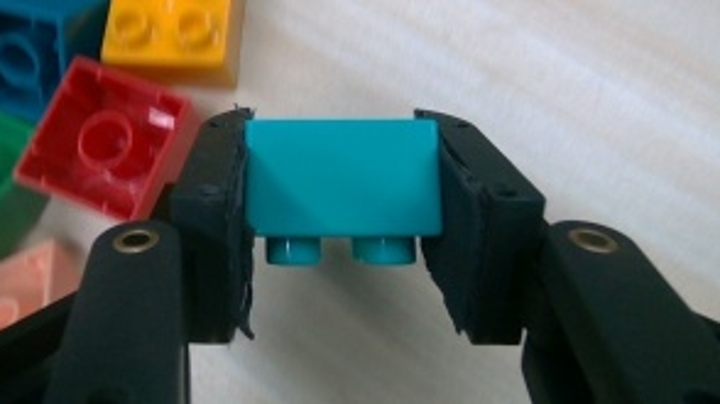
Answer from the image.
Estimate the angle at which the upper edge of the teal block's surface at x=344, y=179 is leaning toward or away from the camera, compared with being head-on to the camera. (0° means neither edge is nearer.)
Away by 5°
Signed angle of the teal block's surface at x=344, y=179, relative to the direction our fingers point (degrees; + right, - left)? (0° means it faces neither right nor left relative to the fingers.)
-2
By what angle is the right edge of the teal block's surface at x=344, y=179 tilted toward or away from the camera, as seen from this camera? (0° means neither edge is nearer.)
Away by 5°
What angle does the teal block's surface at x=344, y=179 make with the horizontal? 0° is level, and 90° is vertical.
7°
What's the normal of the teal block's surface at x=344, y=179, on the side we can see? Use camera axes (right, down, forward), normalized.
x=0.11, y=-0.05, z=-0.99
